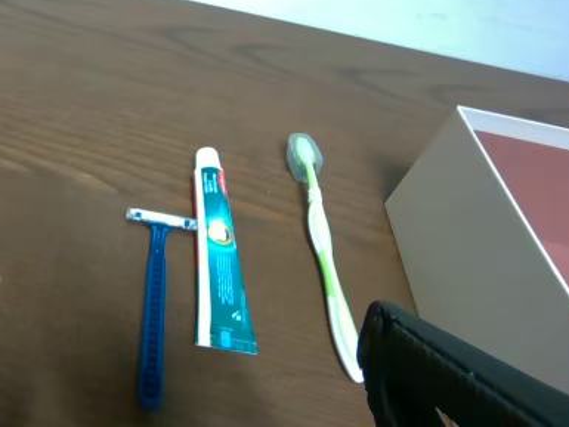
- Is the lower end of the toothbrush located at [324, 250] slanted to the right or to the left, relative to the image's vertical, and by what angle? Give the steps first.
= Ends: lower [353, 382]; upper [298, 132]
Result: 12 degrees right
